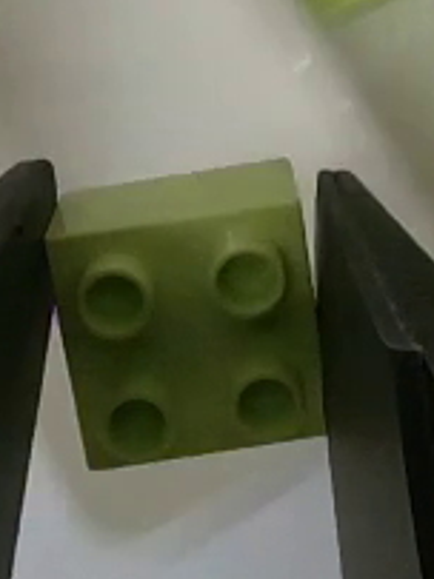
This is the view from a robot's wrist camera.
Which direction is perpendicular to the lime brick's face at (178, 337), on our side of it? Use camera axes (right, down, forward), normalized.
[0.02, 0.35, -0.94]
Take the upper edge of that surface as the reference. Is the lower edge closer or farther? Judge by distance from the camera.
farther
